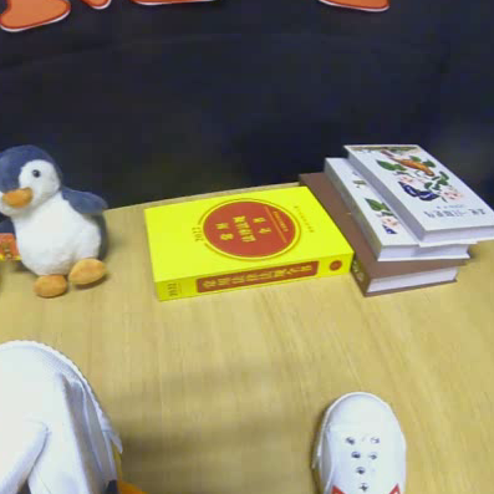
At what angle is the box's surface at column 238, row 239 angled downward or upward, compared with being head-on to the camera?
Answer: Up by 50°
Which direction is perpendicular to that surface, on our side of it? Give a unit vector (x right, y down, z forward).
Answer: x=0.01, y=-0.75, z=-0.66
